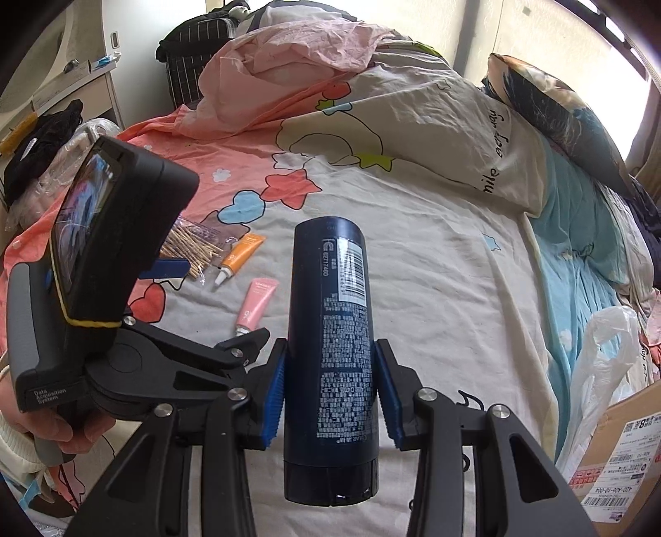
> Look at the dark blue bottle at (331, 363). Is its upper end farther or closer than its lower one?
farther
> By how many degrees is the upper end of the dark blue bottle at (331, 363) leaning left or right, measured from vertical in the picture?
2 degrees left
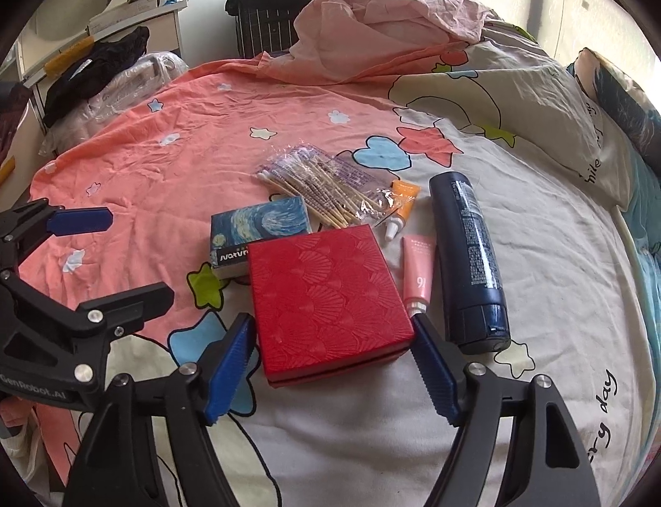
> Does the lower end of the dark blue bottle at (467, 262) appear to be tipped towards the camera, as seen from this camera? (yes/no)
yes
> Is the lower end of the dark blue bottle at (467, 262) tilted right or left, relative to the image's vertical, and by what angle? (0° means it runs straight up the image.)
10 degrees right
